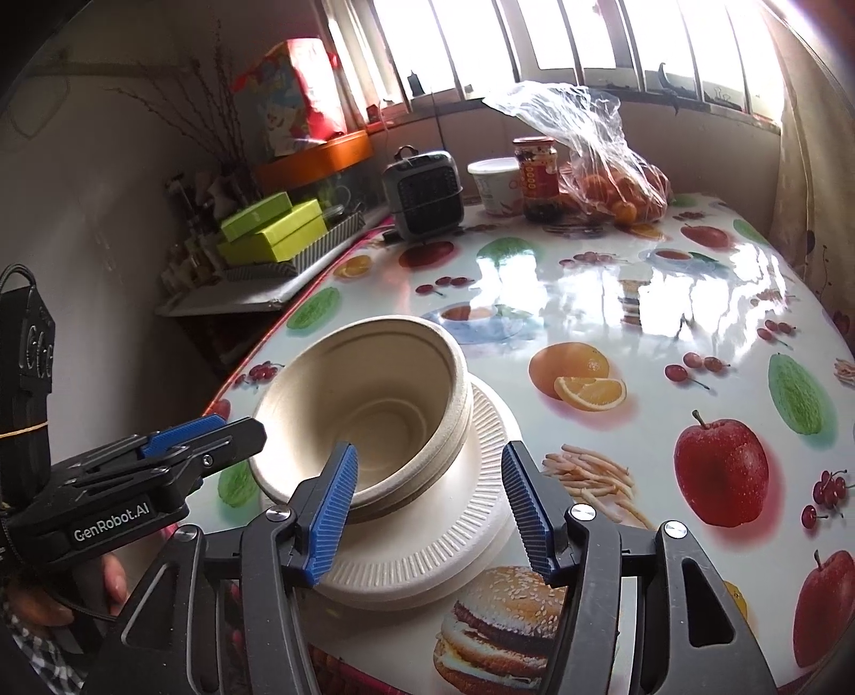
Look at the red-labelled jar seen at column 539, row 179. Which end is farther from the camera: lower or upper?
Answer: Lower.
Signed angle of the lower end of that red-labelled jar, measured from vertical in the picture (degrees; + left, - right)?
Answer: -6
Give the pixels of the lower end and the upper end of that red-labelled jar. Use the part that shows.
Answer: column 543, row 222 and column 534, row 136
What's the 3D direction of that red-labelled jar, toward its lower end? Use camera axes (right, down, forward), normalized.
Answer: (0.21, 0.75, 0.63)
